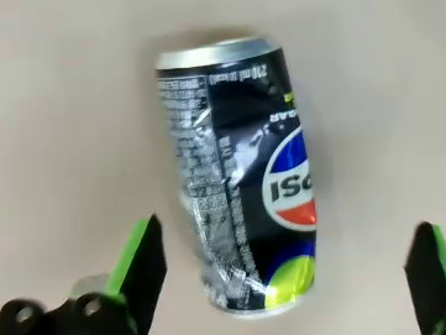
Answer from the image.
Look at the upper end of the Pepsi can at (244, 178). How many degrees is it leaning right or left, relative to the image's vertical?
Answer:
left by 9 deg
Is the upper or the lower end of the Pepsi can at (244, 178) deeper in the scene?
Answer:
the lower end
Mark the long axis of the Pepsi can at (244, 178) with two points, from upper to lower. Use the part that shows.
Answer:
(222, 40) and (267, 315)
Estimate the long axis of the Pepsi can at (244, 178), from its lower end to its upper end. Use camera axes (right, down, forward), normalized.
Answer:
[-0.16, -0.94, -0.29]
